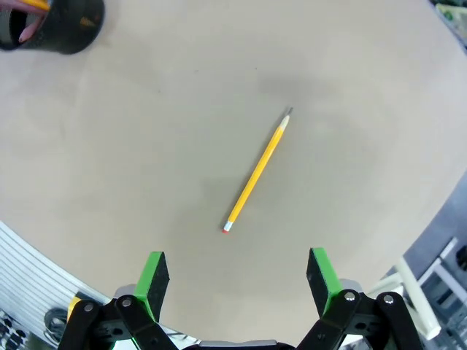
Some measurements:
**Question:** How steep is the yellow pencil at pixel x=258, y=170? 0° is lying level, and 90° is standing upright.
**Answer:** 1 deg

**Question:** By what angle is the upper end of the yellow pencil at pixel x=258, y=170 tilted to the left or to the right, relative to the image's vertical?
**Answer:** 29 deg to the right

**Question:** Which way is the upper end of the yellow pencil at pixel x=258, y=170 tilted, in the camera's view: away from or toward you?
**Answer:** toward me

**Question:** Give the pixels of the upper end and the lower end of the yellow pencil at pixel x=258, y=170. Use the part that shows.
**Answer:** x=292, y=108 and x=223, y=232

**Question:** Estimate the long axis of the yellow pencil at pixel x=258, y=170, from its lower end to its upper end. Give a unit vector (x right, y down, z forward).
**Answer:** [0.45, -0.85, -0.28]

